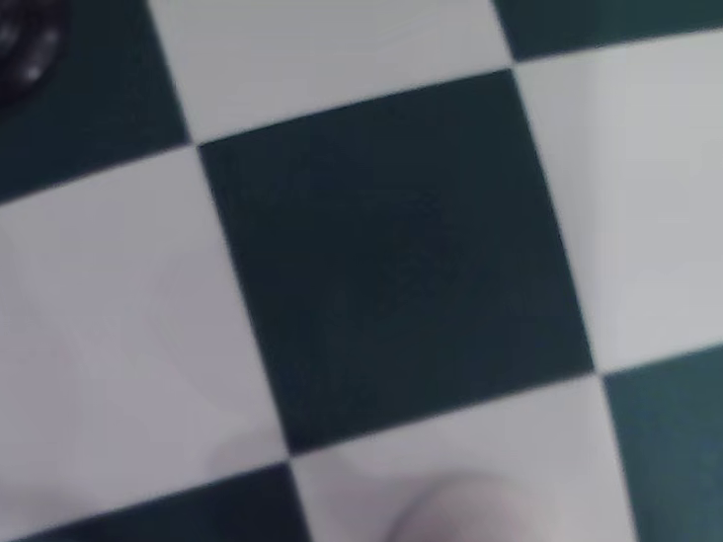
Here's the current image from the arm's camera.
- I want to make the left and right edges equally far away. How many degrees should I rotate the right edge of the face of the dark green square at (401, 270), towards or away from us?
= turn it towards us by 7 degrees
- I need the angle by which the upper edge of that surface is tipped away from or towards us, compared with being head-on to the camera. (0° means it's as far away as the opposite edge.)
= towards by 2 degrees
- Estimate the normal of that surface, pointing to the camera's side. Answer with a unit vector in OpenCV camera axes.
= x=0.10, y=0.04, z=-0.99
